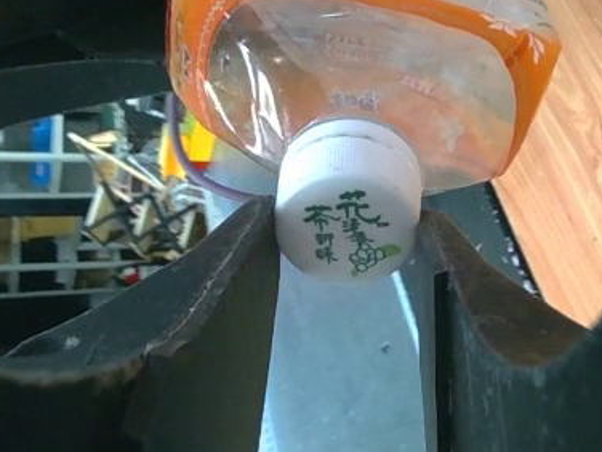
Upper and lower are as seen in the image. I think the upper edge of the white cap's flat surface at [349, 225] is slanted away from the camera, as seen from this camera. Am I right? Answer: No
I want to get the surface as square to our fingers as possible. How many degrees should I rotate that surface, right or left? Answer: Turn it left by 3°
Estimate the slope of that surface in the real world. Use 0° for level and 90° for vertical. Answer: 68°
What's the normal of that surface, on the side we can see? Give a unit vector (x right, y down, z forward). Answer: x=-0.05, y=0.49, z=-0.87
